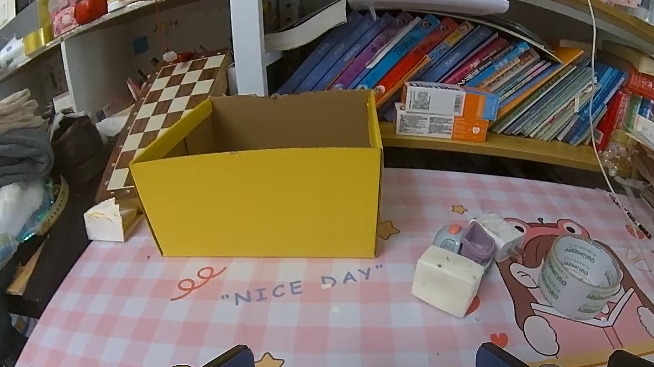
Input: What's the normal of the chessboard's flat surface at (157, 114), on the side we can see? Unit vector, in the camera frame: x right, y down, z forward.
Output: (-0.09, -0.53, -0.85)
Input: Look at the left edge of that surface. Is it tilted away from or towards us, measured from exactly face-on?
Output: Away from us
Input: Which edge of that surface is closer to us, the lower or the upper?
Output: The lower edge
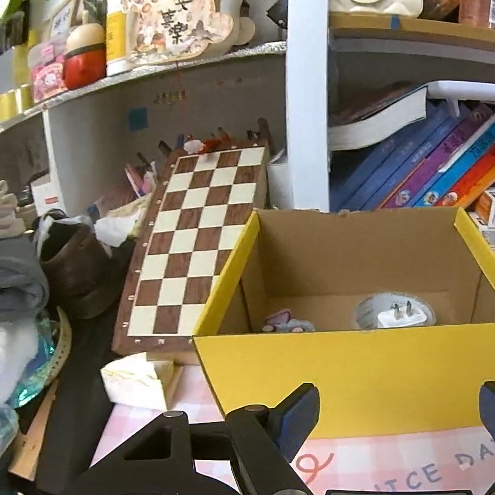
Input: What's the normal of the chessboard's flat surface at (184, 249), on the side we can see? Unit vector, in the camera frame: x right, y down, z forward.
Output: (-0.26, -0.55, -0.80)
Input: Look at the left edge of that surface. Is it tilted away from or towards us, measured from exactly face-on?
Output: Away from us
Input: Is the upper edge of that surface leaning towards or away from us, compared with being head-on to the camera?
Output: Away from us
